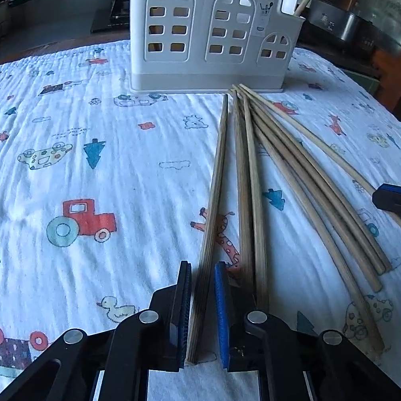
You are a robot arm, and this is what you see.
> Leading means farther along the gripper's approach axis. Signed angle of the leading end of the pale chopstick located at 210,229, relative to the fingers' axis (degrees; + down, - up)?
-39
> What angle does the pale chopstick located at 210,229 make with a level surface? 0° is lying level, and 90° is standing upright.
2 degrees.
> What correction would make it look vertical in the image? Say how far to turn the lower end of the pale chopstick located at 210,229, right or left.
Turn it 8 degrees right.
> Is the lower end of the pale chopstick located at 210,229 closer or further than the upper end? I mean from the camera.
Closer.
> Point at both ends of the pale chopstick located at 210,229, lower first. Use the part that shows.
190,363 and 227,94
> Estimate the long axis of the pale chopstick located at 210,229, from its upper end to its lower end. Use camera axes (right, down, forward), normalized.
[-0.14, 0.79, -0.60]
